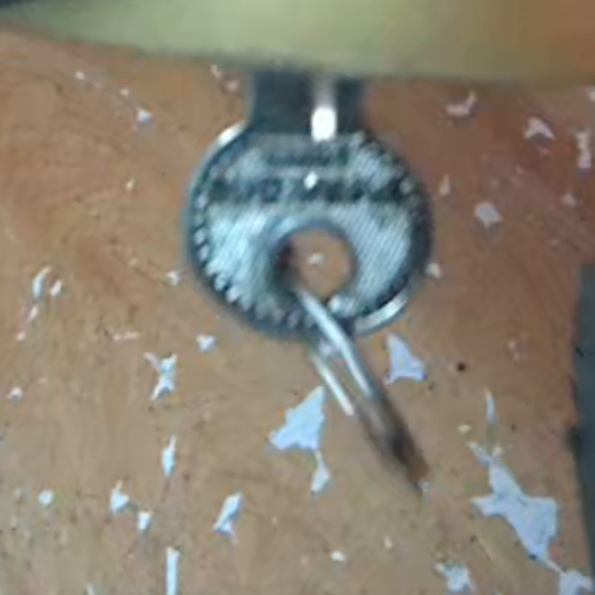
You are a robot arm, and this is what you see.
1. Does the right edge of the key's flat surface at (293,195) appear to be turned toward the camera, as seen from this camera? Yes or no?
yes
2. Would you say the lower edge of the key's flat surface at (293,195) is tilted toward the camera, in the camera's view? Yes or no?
no
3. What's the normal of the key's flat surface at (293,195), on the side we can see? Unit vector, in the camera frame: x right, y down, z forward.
(-0.14, 0.54, -0.83)
